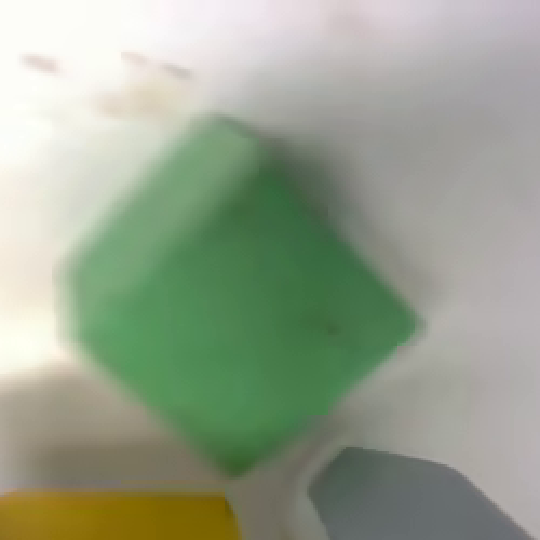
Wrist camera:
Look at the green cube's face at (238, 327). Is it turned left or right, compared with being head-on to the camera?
right
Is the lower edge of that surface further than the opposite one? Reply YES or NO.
YES
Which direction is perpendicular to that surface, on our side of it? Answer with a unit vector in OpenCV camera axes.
(0.19, 0.27, -0.95)
